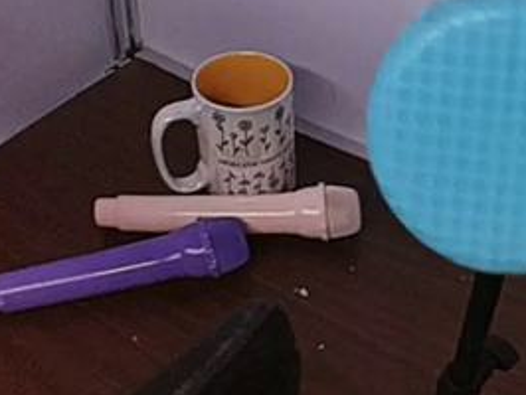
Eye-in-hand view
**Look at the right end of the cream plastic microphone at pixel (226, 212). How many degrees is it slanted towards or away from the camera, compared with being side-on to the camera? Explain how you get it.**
Ends: right (359, 209); left (93, 210)
Axis, left to right (right, down, forward): [0.99, -0.04, -0.13]
Result: towards the camera by 11°

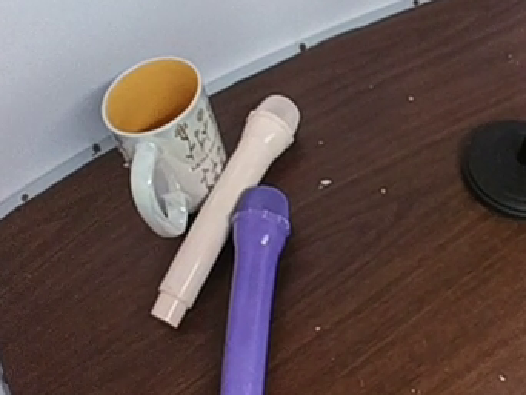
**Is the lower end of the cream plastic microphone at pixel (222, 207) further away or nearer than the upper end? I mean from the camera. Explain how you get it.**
Ends: lower (164, 321); upper (288, 98)
Axis, upper to lower (right, down, forward): [-0.45, 0.81, -0.37]
Result: nearer

